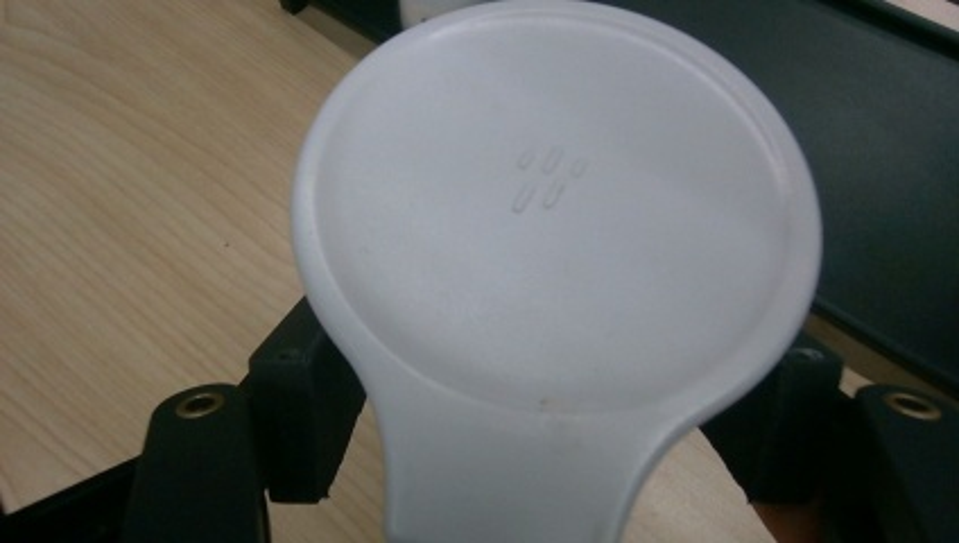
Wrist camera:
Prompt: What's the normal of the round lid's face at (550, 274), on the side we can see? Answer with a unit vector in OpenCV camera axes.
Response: [0.00, -0.31, -0.95]

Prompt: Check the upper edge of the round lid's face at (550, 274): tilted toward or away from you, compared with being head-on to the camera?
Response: Away

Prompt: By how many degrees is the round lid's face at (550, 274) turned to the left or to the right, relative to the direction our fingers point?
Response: Left by 1°

